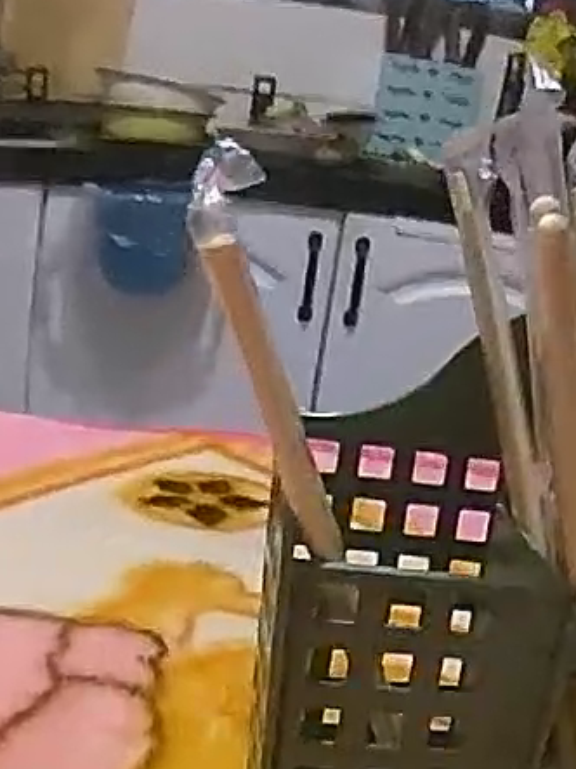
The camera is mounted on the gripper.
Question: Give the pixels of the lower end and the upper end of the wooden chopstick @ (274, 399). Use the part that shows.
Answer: (329, 564) and (219, 234)

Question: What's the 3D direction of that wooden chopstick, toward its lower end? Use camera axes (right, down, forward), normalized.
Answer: (0.26, 0.82, 0.51)

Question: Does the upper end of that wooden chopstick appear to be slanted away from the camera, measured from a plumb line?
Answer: no

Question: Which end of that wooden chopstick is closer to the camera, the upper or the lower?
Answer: upper

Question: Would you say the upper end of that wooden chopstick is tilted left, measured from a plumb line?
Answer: yes

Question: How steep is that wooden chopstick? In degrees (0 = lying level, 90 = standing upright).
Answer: 61°

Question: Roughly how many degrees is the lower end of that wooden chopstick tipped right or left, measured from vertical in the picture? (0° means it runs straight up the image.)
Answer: 18° right

